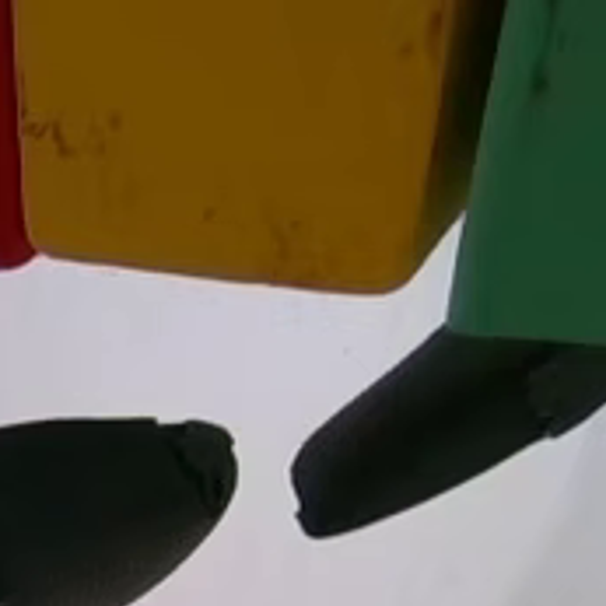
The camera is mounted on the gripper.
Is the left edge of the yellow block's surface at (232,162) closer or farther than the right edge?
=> farther
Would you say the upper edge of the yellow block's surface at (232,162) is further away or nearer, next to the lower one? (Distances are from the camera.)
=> nearer
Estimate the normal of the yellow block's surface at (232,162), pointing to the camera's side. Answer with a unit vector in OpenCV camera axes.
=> [-0.30, 0.45, -0.84]
